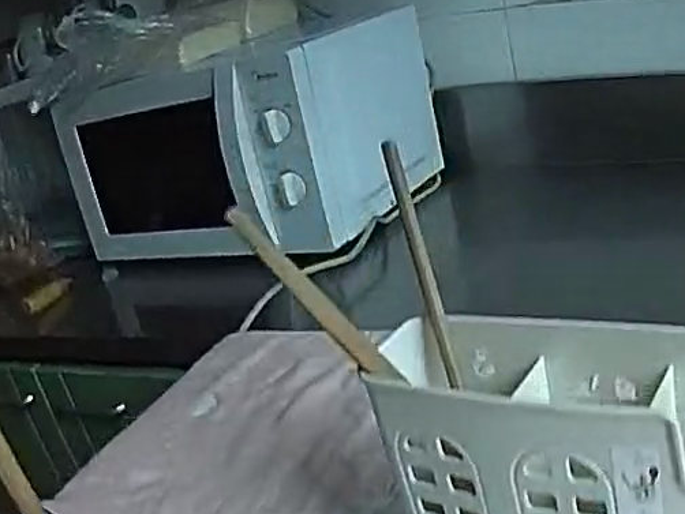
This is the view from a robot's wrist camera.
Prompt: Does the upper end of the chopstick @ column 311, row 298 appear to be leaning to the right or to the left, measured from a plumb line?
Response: to the left

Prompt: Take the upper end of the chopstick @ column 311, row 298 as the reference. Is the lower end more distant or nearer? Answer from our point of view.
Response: more distant

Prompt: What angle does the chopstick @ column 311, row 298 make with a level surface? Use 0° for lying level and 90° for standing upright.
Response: 63°

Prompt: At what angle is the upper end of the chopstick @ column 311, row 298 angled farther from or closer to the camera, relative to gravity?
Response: farther from the camera by 6°

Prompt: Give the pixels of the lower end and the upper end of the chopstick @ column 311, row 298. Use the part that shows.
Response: column 395, row 386 and column 229, row 209

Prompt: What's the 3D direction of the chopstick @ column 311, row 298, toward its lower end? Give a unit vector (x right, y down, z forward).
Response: (0.65, 0.72, 0.24)

